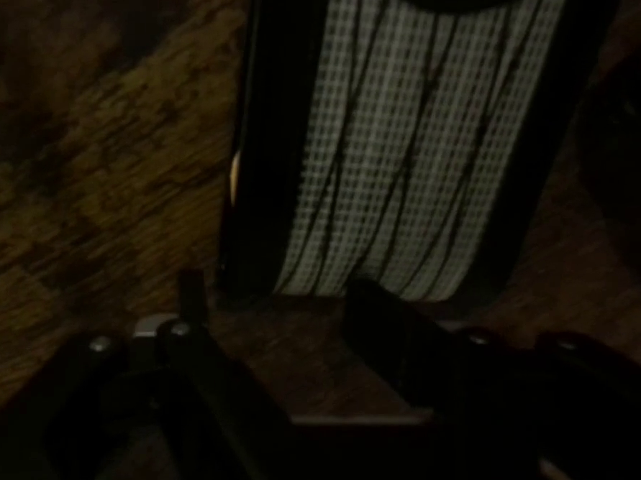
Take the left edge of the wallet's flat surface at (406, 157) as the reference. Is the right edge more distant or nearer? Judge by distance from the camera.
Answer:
More distant
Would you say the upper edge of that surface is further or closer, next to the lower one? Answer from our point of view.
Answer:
Closer
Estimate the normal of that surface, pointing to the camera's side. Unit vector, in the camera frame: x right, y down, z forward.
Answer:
x=0.28, y=0.41, z=-0.87
